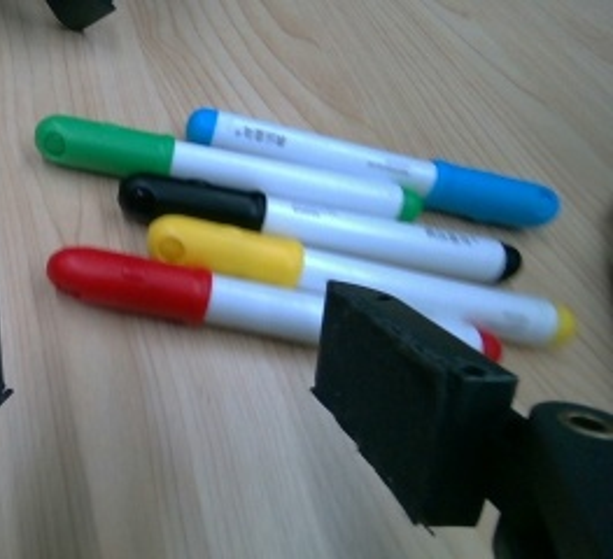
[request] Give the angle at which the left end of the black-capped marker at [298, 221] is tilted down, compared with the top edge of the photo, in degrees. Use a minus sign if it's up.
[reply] -12
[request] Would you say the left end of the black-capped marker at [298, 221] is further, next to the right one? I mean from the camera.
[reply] no
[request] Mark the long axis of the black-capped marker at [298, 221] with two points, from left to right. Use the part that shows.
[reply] [120, 184] and [519, 268]
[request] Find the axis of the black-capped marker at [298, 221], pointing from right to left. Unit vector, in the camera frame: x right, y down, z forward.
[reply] (-0.91, -0.20, -0.37)
